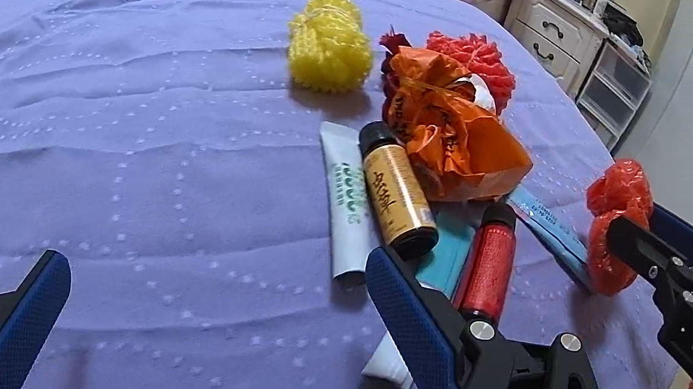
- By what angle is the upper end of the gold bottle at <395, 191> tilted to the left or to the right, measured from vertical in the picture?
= To the left by 19 degrees.
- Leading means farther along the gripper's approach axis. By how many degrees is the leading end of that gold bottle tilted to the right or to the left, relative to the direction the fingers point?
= To the right by 1 degree.
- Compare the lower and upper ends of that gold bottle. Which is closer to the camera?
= The lower end.
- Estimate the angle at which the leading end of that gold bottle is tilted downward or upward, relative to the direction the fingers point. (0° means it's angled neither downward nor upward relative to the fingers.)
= Upward by 31 degrees.
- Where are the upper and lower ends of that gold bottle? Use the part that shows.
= <369, 123> and <417, 259>
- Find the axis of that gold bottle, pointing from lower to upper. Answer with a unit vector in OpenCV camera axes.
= (-0.22, -0.79, 0.57)
